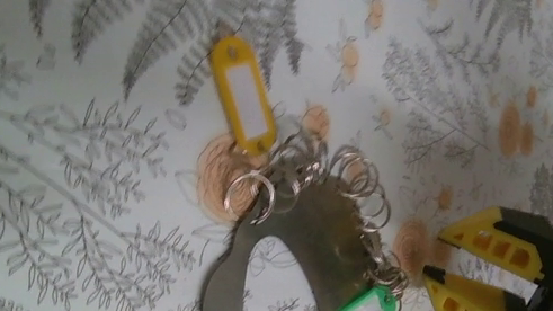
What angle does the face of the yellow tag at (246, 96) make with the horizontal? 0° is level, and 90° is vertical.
1°.

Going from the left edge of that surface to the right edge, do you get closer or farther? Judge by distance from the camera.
Farther.

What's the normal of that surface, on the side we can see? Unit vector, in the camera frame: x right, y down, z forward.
(0.64, -0.04, -0.76)

